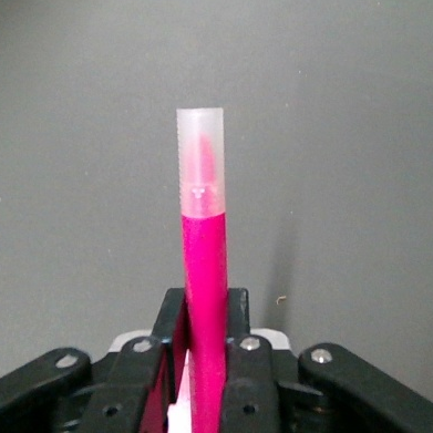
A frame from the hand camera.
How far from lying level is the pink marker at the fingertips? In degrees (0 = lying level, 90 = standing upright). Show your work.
Ends: upper (198,109); lower (211,432)
Axis, lower to upper (right, down, forward): (-0.04, -0.99, -0.14)
Up: (0.03, -0.50, -0.87)
Result: 38°
